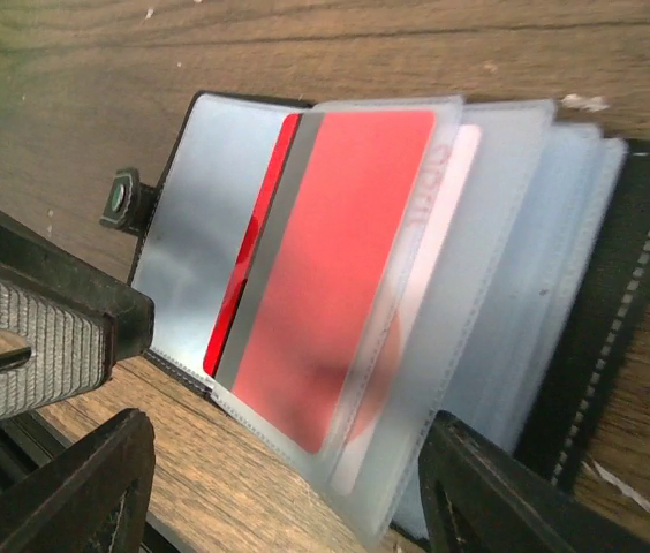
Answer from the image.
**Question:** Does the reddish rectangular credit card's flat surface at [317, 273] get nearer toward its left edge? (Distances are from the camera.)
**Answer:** Nope

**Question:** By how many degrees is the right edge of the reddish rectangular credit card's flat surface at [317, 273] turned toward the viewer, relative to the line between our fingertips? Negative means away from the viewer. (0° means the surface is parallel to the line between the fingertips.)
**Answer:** 40

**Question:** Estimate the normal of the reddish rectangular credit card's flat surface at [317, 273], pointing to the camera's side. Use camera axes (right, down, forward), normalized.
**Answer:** (-0.58, -0.18, -0.80)

